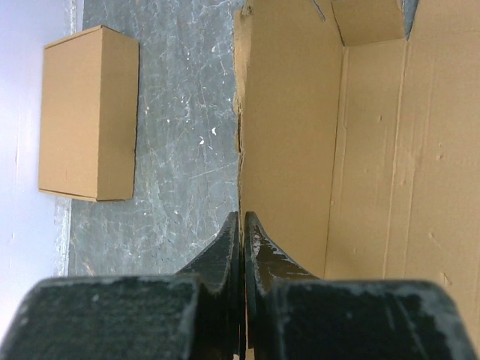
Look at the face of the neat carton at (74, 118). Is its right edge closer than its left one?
yes
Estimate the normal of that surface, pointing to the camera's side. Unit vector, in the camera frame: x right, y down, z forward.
(-0.53, 0.00, -0.85)
